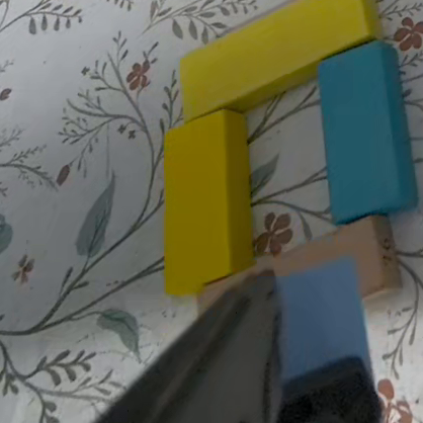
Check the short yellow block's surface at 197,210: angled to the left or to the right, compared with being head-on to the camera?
Left
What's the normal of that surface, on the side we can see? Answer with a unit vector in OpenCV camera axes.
(-0.63, -0.10, -0.77)
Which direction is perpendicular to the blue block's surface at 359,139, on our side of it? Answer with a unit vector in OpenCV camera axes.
(-0.64, -0.09, -0.76)
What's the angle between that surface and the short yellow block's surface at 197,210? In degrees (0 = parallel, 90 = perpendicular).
1 degree
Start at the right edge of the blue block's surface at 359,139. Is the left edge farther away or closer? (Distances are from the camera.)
Farther away
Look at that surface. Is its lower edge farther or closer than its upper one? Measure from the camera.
Closer
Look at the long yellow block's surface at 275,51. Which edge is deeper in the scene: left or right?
Left
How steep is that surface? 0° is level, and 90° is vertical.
0 degrees
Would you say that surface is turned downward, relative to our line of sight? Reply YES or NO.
NO
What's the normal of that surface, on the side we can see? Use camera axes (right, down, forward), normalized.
(-0.63, -0.10, -0.77)
